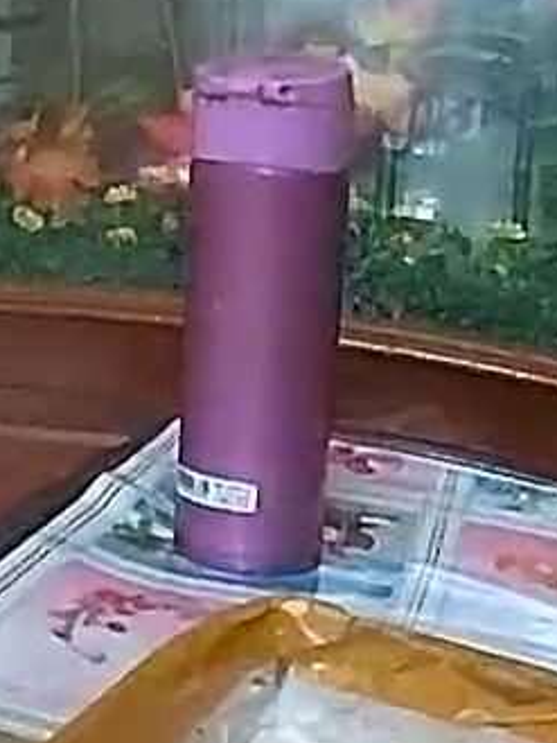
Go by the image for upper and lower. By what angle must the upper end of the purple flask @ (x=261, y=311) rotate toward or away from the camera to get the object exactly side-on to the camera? Turn it 8° away from the camera.
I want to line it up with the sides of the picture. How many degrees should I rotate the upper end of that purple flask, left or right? Turn it 4° left.
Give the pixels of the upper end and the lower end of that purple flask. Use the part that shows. (x=276, y=50) and (x=239, y=576)
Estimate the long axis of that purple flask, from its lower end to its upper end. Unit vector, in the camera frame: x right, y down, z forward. [0.10, -0.98, -0.17]
